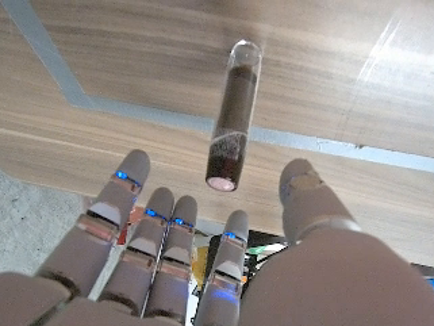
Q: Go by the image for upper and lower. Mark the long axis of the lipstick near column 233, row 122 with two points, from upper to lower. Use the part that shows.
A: column 250, row 41 and column 219, row 190
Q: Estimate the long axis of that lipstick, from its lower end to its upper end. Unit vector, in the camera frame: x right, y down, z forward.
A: (0.21, -0.86, 0.47)
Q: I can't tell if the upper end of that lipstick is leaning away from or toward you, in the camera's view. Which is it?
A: away
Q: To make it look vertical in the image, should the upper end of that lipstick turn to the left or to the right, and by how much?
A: turn it 12° left
